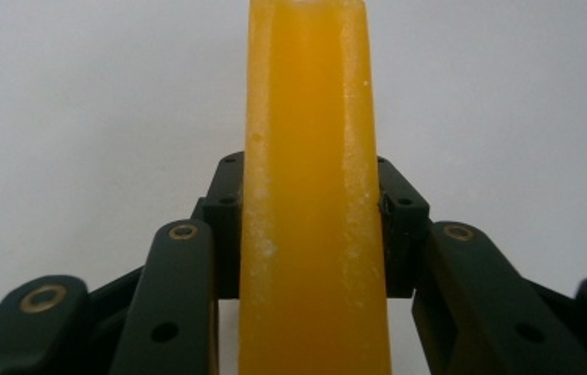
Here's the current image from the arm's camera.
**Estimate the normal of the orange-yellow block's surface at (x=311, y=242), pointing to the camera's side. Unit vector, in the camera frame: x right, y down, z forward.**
(0.05, -0.36, -0.93)

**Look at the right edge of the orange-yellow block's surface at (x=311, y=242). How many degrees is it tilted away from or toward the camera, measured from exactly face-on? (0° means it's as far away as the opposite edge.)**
Away by 6°

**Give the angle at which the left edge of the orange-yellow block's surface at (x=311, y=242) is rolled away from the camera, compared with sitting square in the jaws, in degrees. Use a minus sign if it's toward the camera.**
0

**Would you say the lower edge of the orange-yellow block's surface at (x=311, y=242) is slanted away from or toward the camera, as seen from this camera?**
Toward

